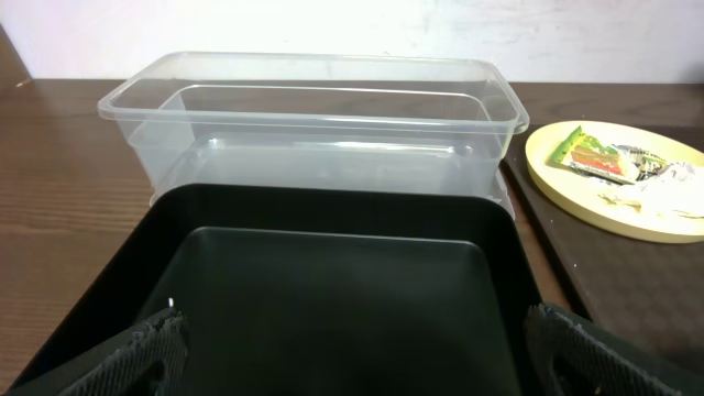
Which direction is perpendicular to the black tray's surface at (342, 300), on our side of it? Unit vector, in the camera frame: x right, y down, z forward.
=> (0.00, -0.77, -0.64)
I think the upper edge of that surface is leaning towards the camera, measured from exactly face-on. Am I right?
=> no
